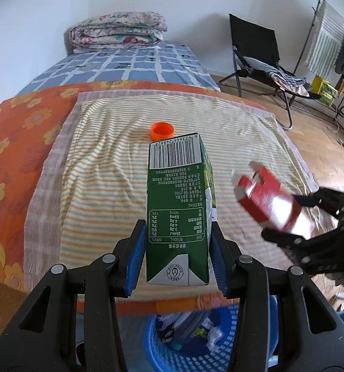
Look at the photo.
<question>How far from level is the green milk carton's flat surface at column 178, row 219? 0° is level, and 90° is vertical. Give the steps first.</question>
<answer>Normal (right, down, forward): (-0.23, -0.30, -0.93)
Up: (0.14, -0.55, -0.82)
Result: 27 degrees</answer>
